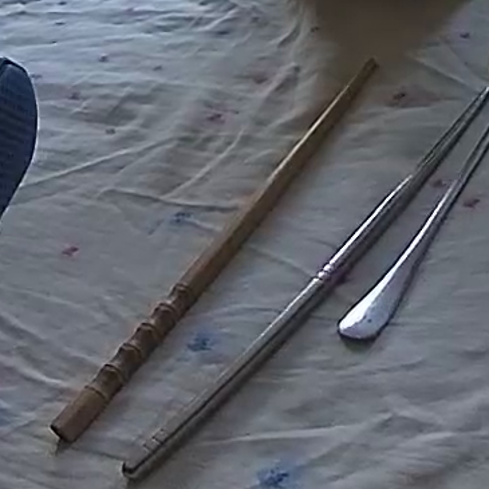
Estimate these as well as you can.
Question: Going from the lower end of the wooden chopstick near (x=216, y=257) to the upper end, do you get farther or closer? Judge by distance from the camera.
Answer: Farther.

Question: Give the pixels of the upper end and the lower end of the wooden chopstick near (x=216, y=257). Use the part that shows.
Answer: (x=374, y=61) and (x=53, y=442)

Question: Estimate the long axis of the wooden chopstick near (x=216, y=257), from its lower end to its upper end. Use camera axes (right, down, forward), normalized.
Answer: [0.49, -0.64, 0.59]

